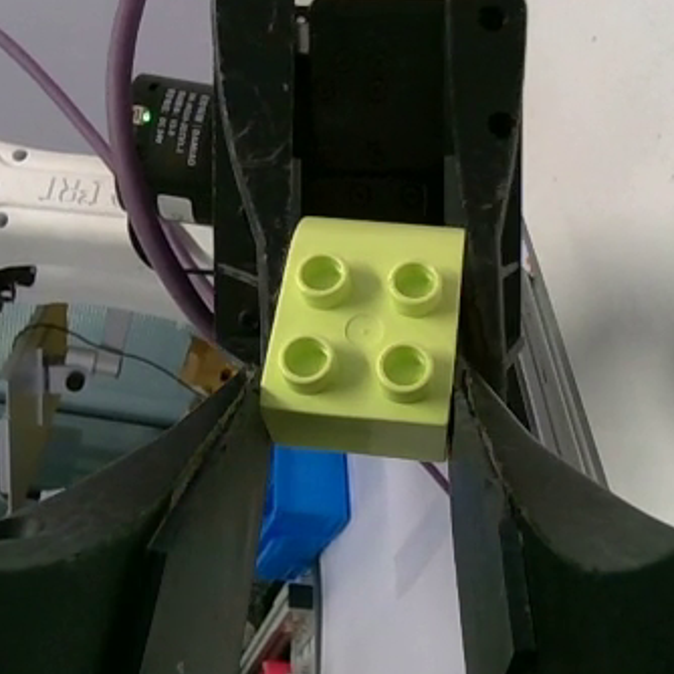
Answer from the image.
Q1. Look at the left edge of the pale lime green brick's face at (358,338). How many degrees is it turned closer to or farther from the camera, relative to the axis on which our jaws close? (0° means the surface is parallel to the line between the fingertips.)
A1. 0 deg

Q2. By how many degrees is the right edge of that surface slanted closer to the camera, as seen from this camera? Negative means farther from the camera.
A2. 3

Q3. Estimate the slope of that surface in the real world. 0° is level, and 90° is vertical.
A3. 68 deg

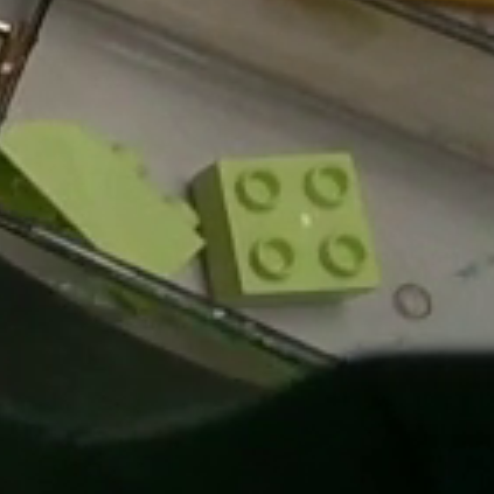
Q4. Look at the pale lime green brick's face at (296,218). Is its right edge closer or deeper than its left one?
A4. deeper

